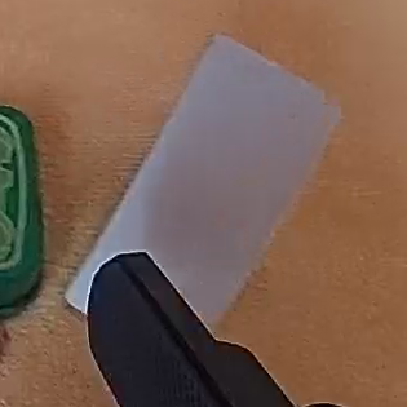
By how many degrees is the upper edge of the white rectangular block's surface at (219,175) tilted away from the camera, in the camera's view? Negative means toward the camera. -3
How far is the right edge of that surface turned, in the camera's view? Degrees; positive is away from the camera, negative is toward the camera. -3
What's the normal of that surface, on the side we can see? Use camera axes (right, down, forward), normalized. x=-0.07, y=0.09, z=-0.99
